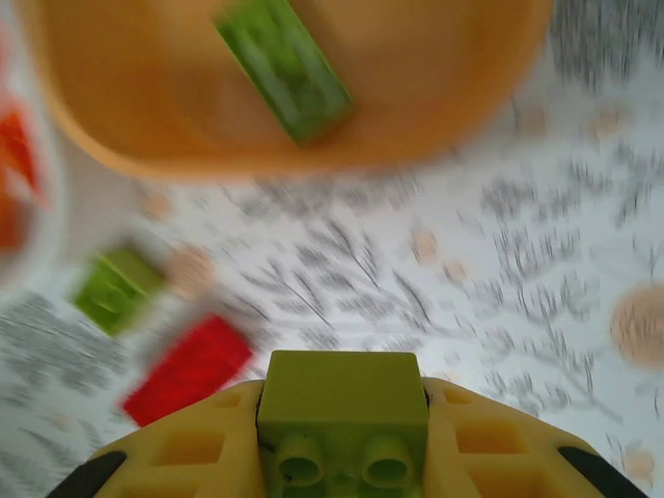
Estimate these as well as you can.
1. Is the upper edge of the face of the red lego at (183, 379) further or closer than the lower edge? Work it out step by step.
Normal (right, down, forward): (-0.18, 0.15, -0.97)
Result: Closer.
